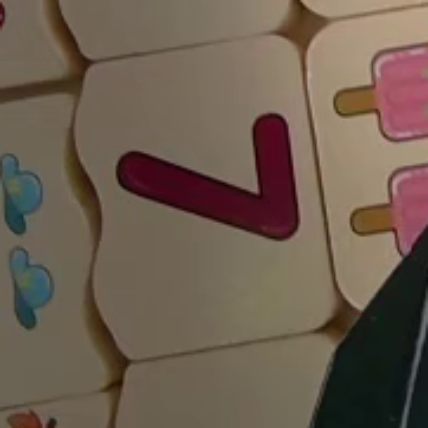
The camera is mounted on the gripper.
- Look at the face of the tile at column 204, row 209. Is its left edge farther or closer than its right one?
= farther
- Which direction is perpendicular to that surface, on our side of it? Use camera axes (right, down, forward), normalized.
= x=-0.41, y=0.08, z=-0.91
